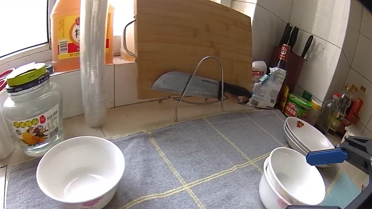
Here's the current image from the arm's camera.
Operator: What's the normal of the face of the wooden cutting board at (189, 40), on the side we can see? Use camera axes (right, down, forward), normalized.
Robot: [0.58, 0.12, -0.80]
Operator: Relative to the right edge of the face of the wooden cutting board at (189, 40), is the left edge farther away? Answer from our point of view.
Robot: No.
